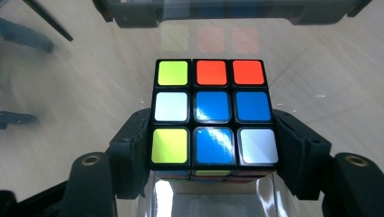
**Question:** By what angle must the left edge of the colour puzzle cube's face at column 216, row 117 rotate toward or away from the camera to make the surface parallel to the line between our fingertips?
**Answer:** 0°

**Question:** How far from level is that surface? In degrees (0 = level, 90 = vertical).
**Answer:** 9°

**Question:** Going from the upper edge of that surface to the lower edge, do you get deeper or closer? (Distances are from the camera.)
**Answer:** Closer

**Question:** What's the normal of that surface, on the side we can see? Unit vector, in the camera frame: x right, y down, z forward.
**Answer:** x=0.00, y=-0.37, z=-0.93

